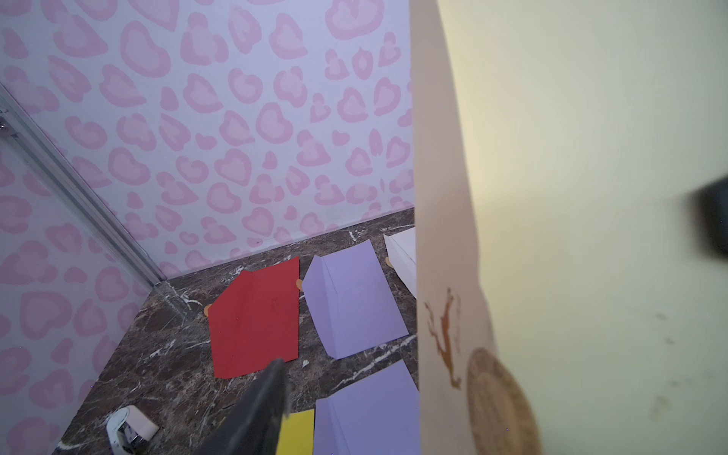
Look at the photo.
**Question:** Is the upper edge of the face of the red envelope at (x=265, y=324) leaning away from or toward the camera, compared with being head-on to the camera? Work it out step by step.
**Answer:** Normal (right, down, forward): [-0.18, -0.79, -0.59]
Result: Away from the camera.

